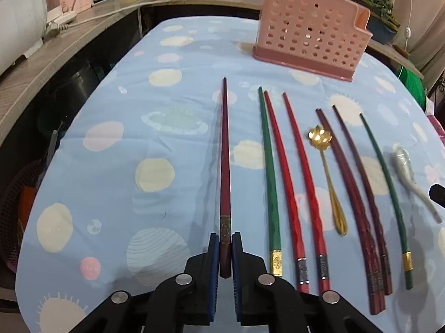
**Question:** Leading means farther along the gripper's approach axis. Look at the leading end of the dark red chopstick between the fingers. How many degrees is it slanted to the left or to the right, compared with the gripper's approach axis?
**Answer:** 0 deg

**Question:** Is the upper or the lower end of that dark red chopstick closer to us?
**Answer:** Lower

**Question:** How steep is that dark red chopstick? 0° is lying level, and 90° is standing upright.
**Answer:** 9 deg

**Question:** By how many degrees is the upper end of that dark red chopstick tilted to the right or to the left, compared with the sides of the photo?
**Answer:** 0 deg

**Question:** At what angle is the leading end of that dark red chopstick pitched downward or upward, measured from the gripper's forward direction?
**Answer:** 36 deg up

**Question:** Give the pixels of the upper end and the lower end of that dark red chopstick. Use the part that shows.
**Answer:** column 224, row 77 and column 226, row 278

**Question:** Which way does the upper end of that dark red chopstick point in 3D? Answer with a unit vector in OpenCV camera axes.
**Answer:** x=0.00, y=-0.73, z=0.69

